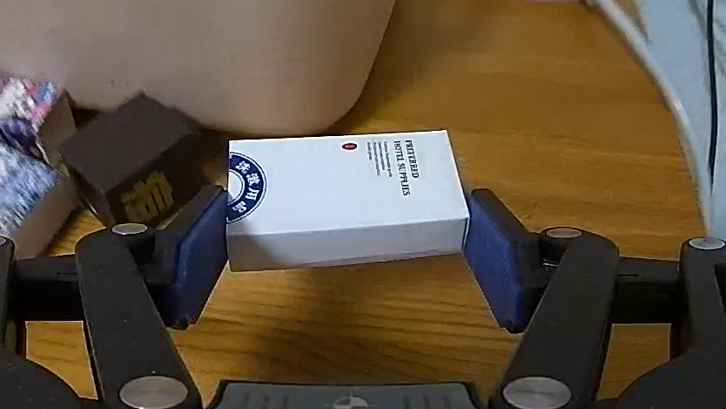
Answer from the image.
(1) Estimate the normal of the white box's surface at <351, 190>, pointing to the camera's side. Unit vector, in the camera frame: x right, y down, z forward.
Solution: [0.01, -0.57, -0.82]
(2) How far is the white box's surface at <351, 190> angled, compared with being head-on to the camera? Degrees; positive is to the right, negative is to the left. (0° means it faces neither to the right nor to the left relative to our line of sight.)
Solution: 0
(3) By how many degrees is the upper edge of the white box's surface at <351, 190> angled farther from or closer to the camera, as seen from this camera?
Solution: farther from the camera by 36 degrees
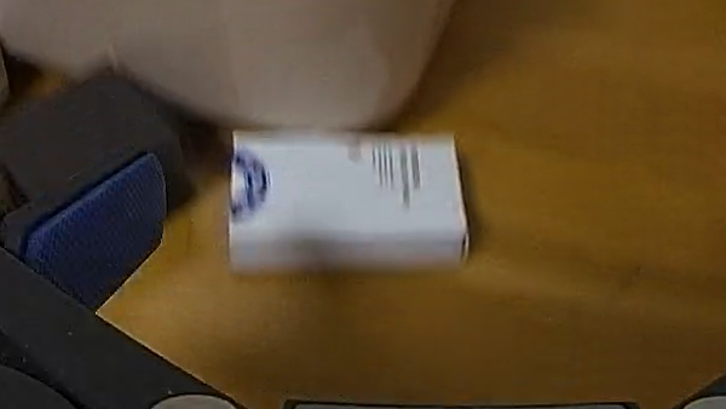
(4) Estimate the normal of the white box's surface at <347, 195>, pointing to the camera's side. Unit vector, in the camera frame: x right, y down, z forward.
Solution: [0.05, -0.50, -0.86]
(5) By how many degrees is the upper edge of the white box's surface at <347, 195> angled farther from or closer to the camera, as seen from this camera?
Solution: farther from the camera by 31 degrees
